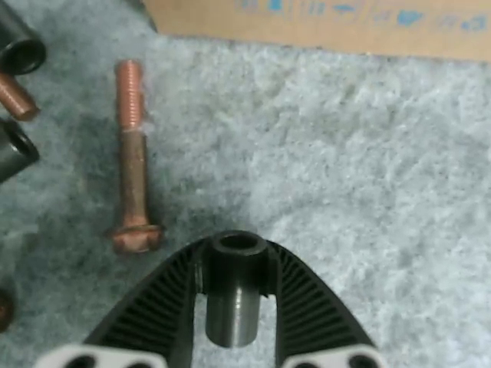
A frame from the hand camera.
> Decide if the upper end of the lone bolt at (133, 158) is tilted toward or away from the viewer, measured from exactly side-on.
away
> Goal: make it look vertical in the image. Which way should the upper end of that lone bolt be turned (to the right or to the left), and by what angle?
turn it 2 degrees right
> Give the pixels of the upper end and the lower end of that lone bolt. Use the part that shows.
(129, 59) and (136, 252)
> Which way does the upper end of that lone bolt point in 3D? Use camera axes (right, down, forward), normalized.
(-0.09, -0.98, 0.16)
